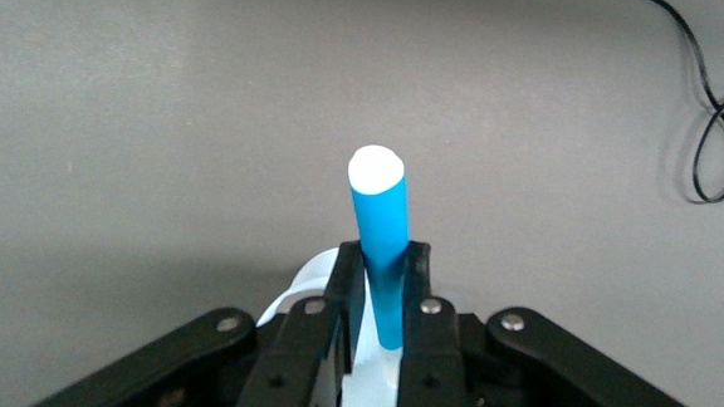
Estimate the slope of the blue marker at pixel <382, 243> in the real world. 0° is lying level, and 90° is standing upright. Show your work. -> Ends: lower <391, 350>; upper <374, 145>
Axis, upper to lower (right, down, forward): x=0.08, y=0.64, z=0.76
Up: x=0.02, y=0.10, z=-0.99
Result: 44°
